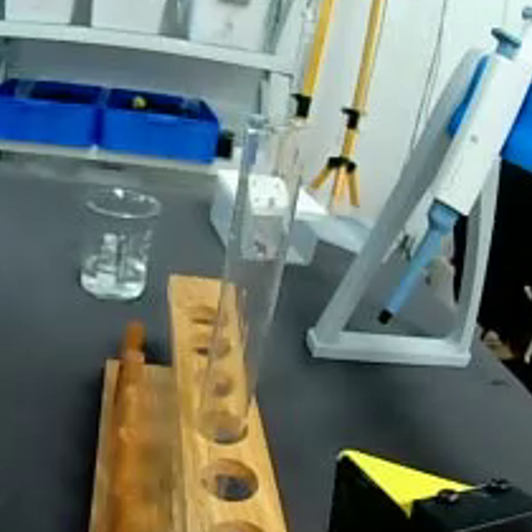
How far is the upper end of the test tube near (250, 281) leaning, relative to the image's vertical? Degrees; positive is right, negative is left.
11
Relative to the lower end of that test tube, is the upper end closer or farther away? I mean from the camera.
Closer.
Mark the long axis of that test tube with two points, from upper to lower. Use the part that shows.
(279, 118) and (215, 442)
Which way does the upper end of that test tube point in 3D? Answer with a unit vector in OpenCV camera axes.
[0.18, -0.91, -0.38]
